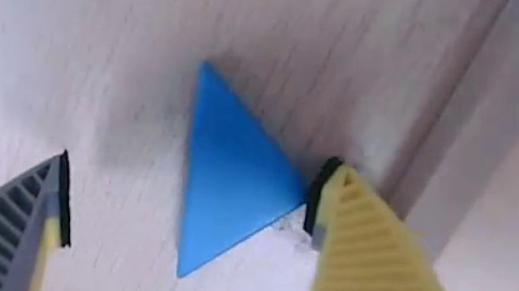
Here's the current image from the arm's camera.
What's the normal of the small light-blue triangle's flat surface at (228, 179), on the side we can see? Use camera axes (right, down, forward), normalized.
[0.06, 0.42, -0.90]
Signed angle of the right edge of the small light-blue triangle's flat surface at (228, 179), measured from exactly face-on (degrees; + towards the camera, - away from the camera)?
-1
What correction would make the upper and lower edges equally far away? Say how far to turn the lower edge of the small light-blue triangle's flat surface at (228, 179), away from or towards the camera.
Turn it towards the camera by 28°.
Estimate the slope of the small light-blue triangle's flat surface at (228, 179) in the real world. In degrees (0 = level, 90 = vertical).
1°.
